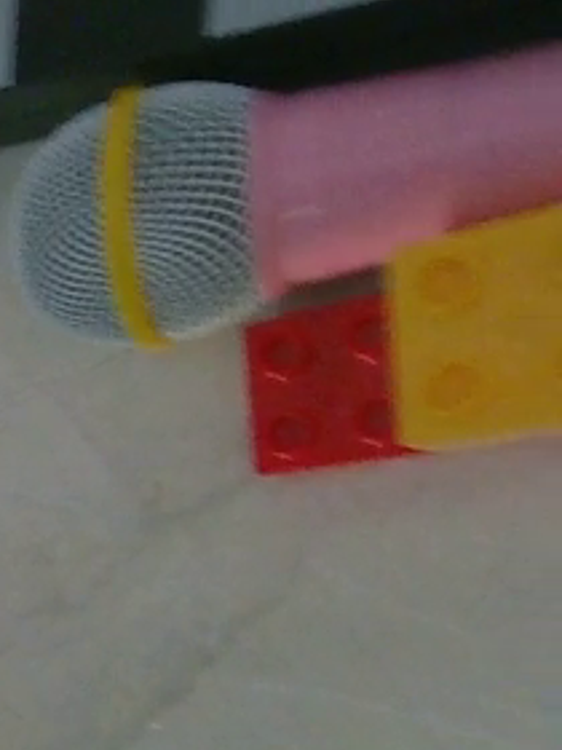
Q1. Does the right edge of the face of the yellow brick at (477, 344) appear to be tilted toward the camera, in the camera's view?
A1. Yes.

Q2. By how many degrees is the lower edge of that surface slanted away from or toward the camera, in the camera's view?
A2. Toward by 4 deg.

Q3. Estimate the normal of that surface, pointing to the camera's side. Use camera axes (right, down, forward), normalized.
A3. (-0.27, -0.06, -0.96)

